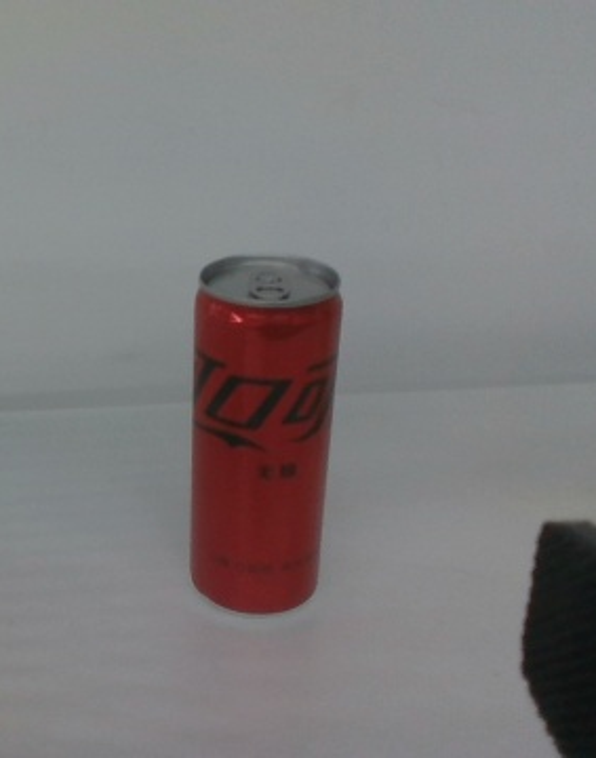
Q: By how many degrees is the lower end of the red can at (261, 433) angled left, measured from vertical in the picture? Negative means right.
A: 6
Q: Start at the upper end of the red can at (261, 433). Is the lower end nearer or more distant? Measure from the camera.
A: more distant
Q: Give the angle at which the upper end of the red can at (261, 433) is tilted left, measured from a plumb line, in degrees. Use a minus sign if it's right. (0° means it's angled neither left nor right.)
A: -2
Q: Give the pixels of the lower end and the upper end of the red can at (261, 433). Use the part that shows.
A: (243, 613) and (279, 256)
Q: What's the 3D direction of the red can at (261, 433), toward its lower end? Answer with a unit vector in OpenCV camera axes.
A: [-0.10, 0.88, 0.46]
